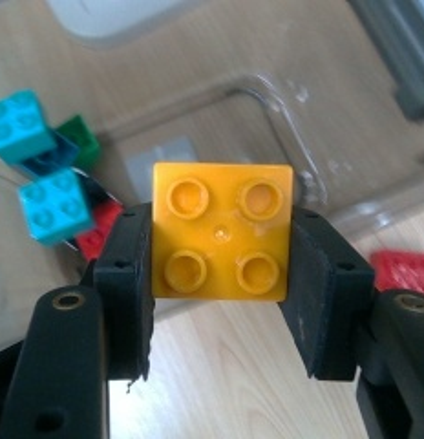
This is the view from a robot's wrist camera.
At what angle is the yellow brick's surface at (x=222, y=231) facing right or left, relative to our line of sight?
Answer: 4 degrees right
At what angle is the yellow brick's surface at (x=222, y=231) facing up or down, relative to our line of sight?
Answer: 6 degrees down
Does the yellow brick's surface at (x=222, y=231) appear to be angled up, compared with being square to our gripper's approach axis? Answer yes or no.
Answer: yes
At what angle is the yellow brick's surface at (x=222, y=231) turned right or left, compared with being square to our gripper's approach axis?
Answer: 3 degrees left
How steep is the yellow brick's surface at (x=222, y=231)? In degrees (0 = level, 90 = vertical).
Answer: 16 degrees
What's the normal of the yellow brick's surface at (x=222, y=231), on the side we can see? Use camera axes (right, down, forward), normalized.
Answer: x=0.04, y=0.08, z=-1.00
